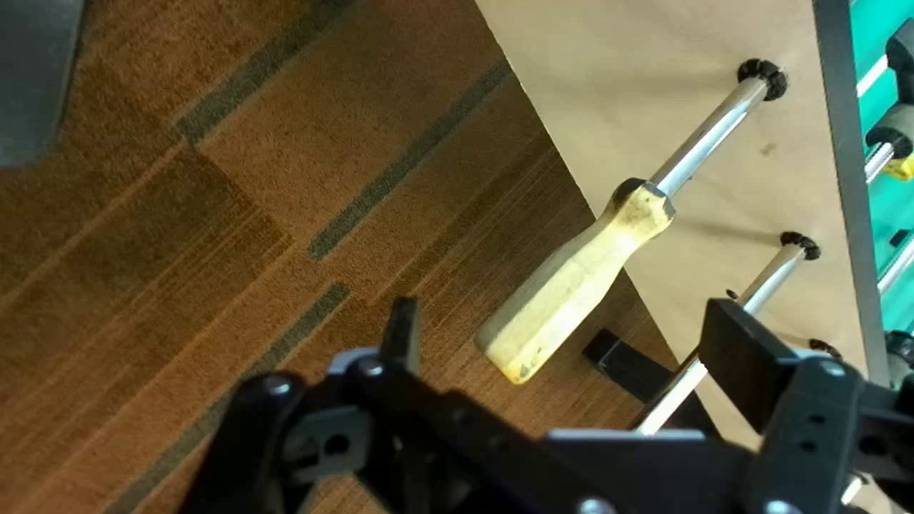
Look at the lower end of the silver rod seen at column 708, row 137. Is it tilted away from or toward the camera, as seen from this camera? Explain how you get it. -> Ends: lower column 659, row 189; upper column 763, row 79
Axis, upper to lower (right, down, forward): (-0.70, 0.67, -0.26)
Result: Toward
